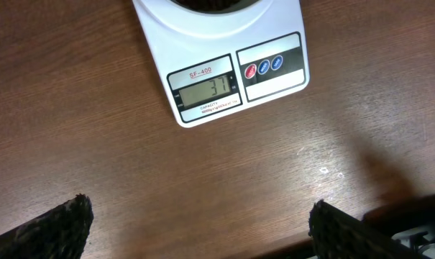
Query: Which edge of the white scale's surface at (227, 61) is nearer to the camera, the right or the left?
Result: Left.
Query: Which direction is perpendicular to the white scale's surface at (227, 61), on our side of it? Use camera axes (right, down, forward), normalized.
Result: x=0.18, y=0.36, z=-0.91
